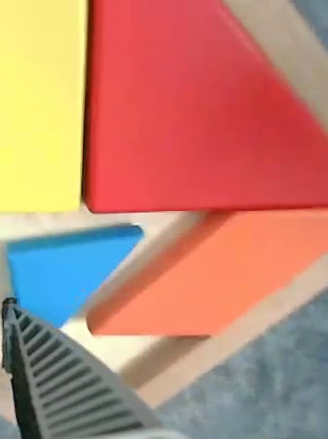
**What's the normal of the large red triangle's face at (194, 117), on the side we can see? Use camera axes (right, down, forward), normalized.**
x=0.27, y=0.36, z=-0.89

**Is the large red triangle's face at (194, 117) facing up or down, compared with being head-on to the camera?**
Down

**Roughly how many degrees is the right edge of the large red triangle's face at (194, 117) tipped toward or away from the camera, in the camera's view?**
Away from the camera by 19 degrees

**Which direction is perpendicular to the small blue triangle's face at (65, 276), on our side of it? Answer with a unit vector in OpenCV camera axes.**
x=0.27, y=0.39, z=-0.88

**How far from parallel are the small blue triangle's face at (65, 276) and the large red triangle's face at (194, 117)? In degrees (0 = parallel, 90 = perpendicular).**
2 degrees

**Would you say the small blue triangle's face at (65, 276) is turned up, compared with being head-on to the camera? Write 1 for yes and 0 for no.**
0

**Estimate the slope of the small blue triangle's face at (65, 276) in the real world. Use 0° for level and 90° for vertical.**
2 degrees

